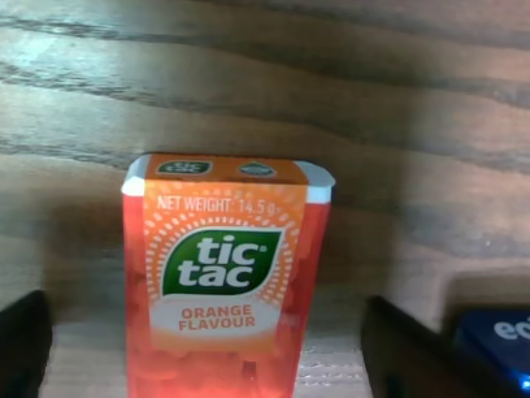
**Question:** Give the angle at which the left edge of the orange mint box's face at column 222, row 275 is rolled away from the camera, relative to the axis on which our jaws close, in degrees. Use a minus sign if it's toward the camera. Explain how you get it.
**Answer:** Normal (right, down, forward): x=0.18, y=0.40, z=-0.90
Line between the fingertips: x=1.00, y=0.01, z=0.09
Result: -6

